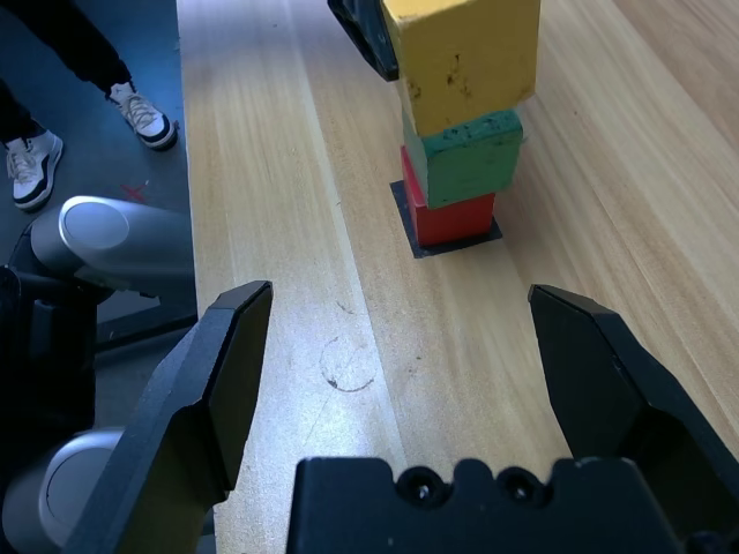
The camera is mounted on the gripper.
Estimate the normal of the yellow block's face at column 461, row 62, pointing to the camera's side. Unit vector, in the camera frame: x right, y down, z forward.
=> (0.20, 0.80, -0.57)
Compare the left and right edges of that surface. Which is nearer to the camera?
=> Left
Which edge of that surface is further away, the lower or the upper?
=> Lower
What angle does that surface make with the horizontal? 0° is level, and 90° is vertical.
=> 83°
